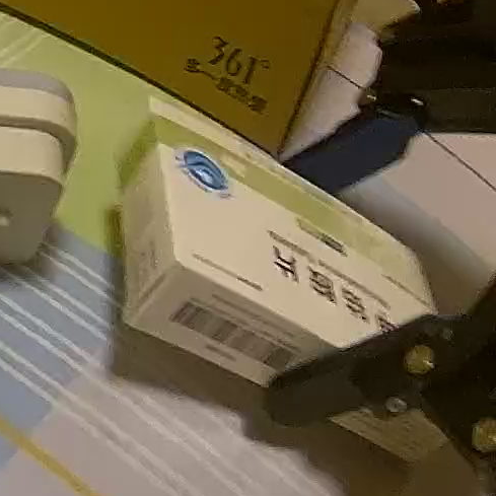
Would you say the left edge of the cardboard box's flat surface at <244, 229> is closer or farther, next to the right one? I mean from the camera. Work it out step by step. Normal (right, down, forward): (0.55, -0.65, -0.52)
Result: Closer
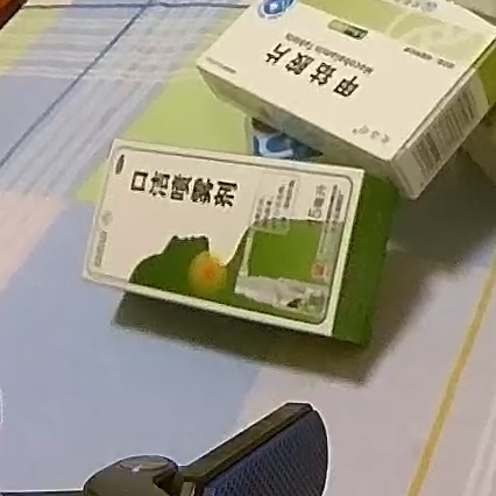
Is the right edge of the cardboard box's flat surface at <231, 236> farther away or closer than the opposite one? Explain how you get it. Normal (right, down, forward): (-0.55, -0.15, -0.82)
Result: Closer
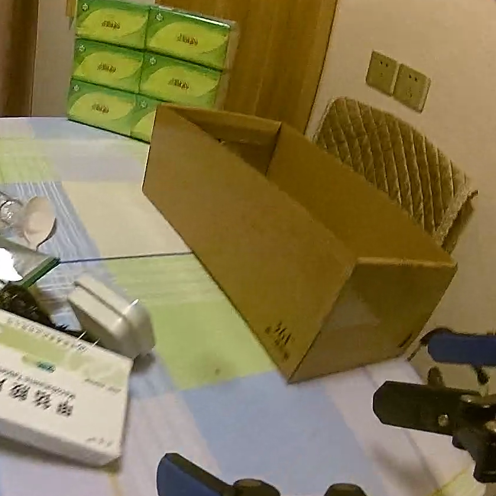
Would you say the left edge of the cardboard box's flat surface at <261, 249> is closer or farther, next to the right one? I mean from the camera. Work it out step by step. Normal (right, down, forward): (-0.78, 0.05, -0.63)
Result: Farther
